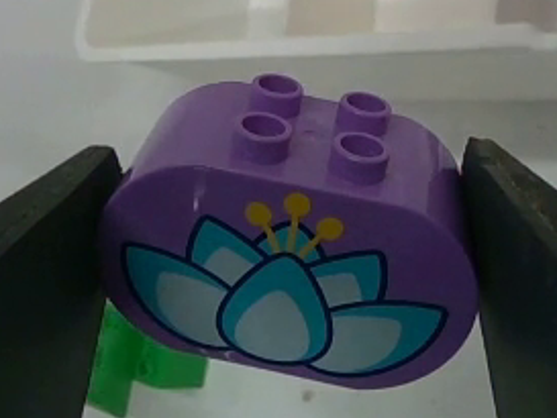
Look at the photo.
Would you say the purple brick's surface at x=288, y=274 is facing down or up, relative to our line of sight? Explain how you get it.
Normal (right, down, forward): [-0.14, 0.64, -0.76]
Result: Down.
